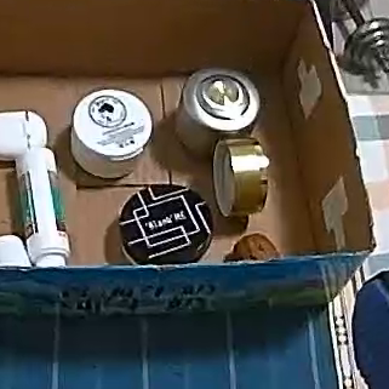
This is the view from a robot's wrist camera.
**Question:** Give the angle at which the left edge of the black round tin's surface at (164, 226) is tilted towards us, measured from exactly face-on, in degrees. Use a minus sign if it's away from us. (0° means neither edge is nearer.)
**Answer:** 1

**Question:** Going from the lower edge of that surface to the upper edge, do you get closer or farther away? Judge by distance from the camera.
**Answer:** Farther away

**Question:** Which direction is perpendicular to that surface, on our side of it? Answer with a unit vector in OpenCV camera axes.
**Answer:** (0.05, -0.57, -0.82)

